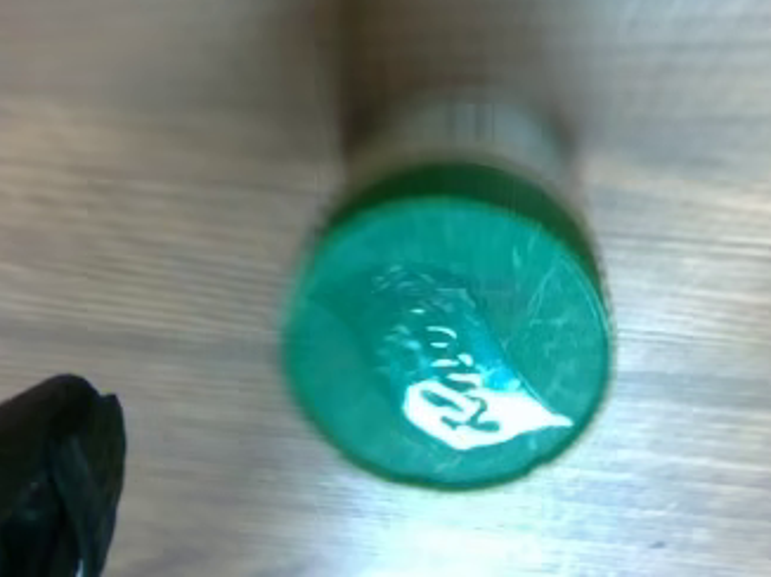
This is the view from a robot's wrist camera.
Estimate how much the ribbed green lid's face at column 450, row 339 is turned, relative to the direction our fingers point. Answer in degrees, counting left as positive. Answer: 2
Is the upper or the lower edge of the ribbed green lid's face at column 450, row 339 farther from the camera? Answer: the lower edge
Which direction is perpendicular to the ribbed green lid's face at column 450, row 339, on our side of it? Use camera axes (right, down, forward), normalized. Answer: [-0.14, 0.39, -0.91]
